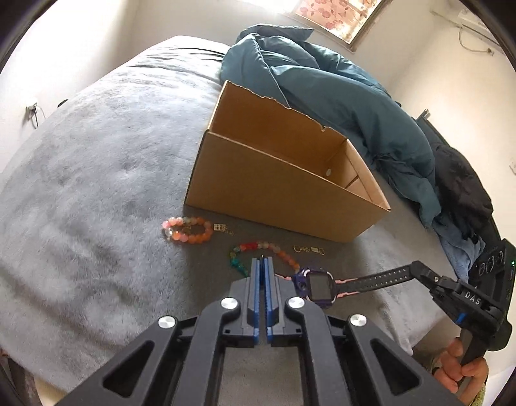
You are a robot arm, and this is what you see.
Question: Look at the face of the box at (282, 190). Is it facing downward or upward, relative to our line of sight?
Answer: Down.

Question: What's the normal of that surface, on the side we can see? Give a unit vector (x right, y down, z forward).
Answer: x=0.01, y=0.77, z=-0.64

